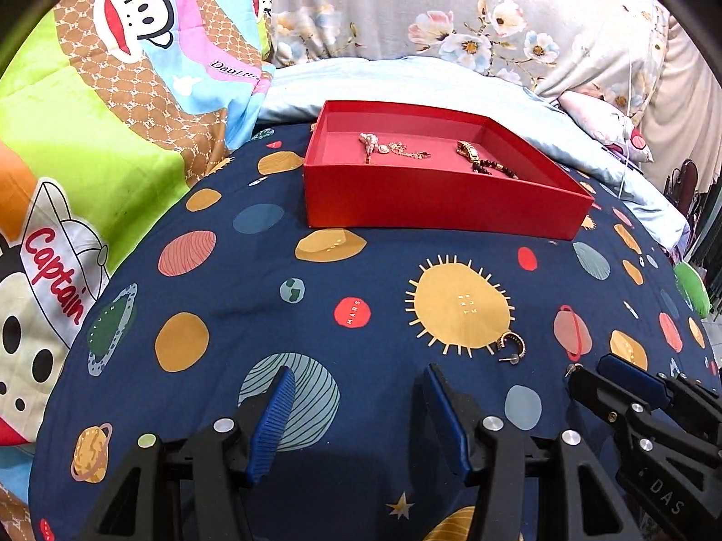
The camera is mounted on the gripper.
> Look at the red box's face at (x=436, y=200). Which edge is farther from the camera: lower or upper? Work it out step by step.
Normal (right, down, forward): [0.05, 0.74, -0.68]
Result: The lower edge.
